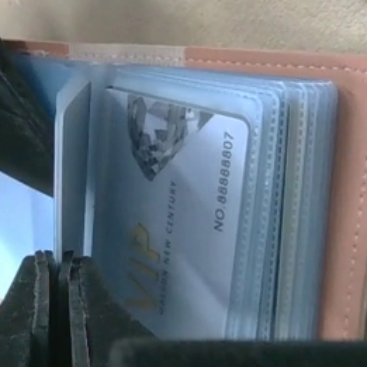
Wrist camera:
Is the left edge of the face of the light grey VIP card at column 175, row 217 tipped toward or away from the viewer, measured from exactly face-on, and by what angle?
away from the viewer by 34 degrees
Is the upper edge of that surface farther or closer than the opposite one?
closer
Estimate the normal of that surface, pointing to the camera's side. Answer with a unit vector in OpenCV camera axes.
x=-0.54, y=0.16, z=-0.83
